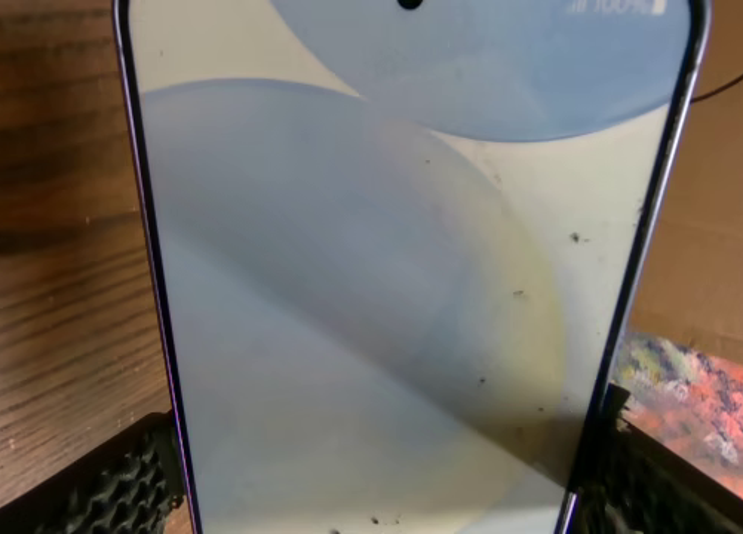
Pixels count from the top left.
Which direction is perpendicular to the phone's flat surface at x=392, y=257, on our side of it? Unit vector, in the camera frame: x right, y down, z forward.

x=0.00, y=0.36, z=-0.93

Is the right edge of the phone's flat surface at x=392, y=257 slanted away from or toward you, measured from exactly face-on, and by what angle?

3 degrees away from me.

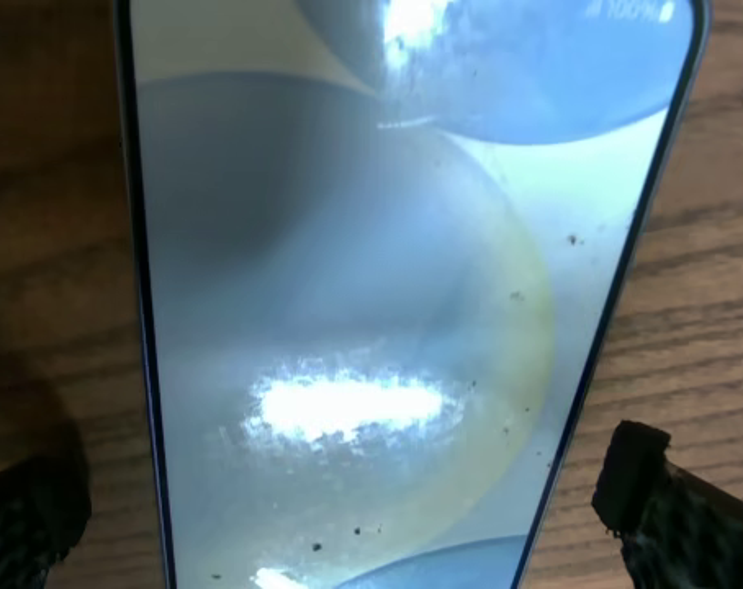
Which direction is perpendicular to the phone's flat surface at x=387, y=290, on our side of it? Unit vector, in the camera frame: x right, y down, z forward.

x=0.19, y=0.43, z=-0.88

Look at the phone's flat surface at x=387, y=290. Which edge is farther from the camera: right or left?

The right edge.

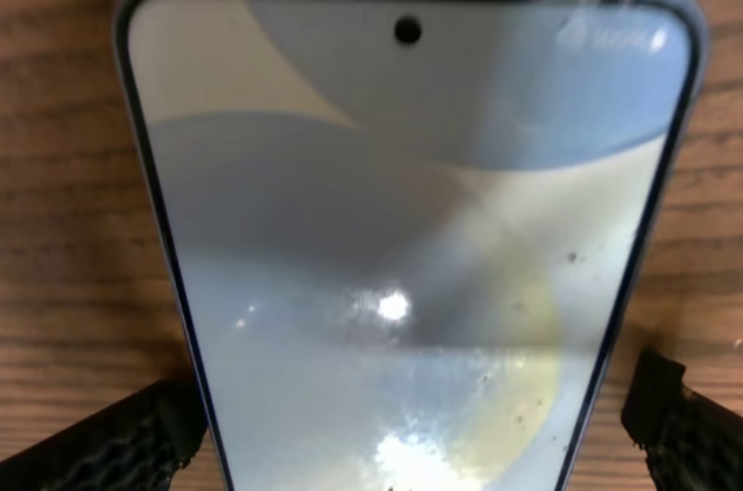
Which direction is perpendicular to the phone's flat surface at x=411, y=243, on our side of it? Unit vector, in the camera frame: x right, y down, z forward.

x=-0.08, y=0.47, z=-0.88

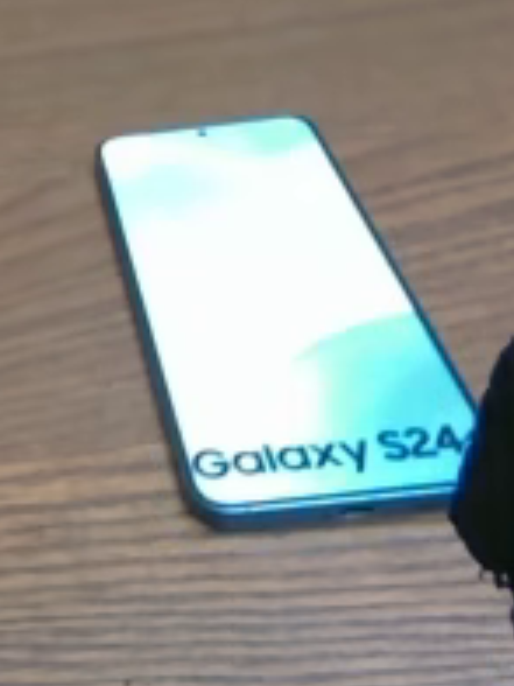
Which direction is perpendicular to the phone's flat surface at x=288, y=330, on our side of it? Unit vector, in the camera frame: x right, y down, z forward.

x=0.06, y=-0.71, z=-0.71

